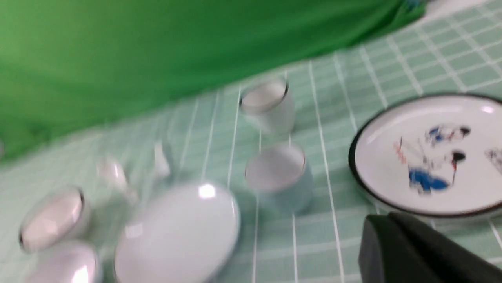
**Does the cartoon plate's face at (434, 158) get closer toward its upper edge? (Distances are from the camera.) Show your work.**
Normal (right, down, forward): (-0.40, -0.67, -0.62)
Result: No

